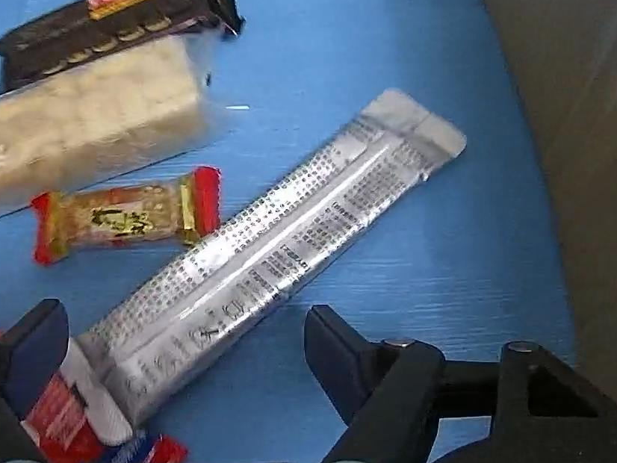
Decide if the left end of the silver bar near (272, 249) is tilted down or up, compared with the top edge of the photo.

down

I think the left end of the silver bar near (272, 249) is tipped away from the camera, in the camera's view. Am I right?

no

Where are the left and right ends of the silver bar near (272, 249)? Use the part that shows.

(98, 381) and (439, 107)

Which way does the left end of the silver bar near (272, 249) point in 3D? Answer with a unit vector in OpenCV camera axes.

[-0.74, 0.60, -0.30]

